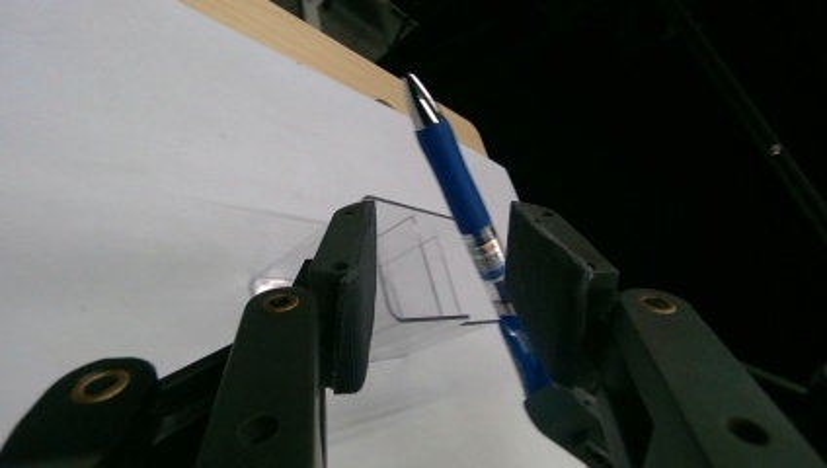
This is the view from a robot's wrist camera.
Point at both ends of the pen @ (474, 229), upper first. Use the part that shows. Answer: (411, 73) and (539, 391)
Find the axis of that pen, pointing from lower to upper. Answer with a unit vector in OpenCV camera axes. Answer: x=-0.39, y=-0.88, z=-0.27
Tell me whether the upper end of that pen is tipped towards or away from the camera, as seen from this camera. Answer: towards
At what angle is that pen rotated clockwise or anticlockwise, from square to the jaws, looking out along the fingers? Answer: anticlockwise by 23 degrees
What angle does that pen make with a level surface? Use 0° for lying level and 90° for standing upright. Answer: 13 degrees
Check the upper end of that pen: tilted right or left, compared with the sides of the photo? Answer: left
